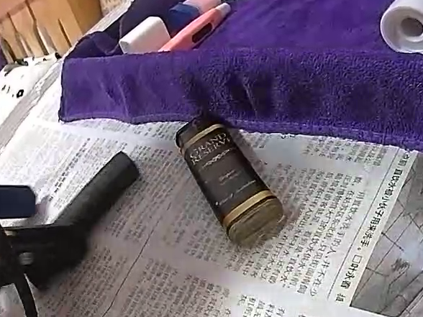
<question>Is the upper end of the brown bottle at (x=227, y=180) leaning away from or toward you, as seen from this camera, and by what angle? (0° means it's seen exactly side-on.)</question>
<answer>52 deg away from me</answer>
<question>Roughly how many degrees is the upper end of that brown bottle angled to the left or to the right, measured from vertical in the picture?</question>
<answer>31 deg to the left</answer>
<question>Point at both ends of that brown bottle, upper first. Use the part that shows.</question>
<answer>(x=192, y=119) and (x=265, y=240)</answer>
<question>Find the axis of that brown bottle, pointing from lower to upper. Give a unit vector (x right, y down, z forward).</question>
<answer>[-0.31, -0.50, 0.81]</answer>
